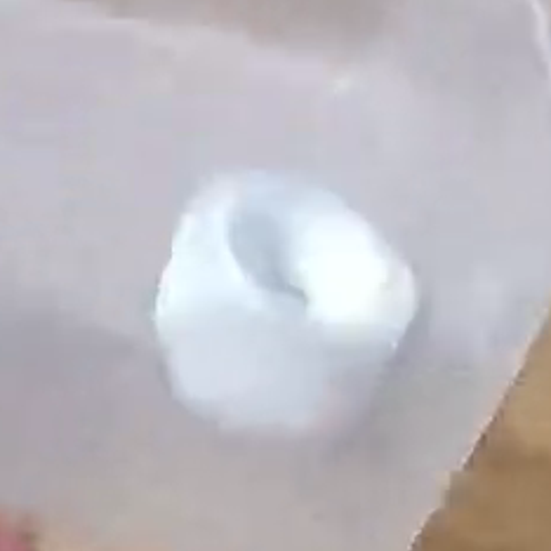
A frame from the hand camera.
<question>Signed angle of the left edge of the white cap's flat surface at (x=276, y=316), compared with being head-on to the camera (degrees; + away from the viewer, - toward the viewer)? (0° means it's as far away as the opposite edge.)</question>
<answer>5</answer>
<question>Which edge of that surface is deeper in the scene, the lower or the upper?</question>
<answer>the lower edge</answer>
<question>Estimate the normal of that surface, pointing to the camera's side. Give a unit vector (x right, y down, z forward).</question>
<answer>[-0.05, 0.68, -0.73]</answer>
